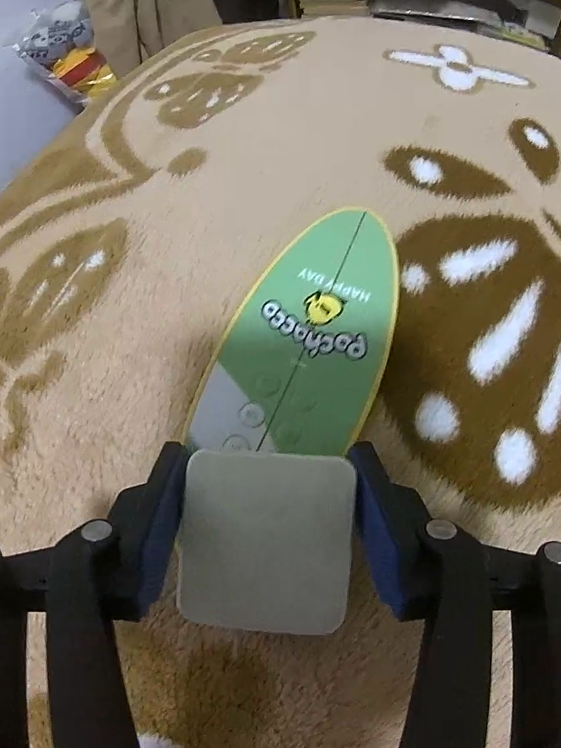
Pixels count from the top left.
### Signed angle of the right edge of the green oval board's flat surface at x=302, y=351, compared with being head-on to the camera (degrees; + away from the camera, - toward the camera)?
-1

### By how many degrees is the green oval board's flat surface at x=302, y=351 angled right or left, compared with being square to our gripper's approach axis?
8 deg left.

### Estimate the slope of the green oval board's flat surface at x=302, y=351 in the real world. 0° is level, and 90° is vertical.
2 deg.

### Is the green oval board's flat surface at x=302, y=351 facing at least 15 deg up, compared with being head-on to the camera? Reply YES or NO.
YES

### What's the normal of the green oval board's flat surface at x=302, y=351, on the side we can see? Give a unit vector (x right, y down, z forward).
x=-0.06, y=-0.37, z=-0.93

